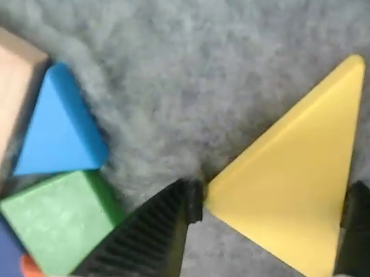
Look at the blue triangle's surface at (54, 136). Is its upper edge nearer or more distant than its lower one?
nearer
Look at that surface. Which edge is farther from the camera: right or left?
the left edge
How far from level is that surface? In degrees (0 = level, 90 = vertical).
4°
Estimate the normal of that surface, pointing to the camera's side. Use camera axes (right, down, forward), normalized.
x=-0.21, y=0.47, z=-0.86
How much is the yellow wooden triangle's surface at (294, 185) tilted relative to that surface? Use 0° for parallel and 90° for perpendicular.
4°
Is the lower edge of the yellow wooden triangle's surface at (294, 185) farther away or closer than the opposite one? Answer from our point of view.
farther away
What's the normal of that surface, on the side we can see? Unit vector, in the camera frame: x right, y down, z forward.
x=-0.14, y=0.48, z=-0.87
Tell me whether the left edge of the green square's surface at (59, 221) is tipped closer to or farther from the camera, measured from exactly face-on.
farther from the camera
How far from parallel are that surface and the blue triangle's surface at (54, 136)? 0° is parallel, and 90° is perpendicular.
5°
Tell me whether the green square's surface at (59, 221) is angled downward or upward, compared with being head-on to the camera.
downward
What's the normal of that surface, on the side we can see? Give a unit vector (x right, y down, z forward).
x=-0.14, y=0.43, z=-0.89
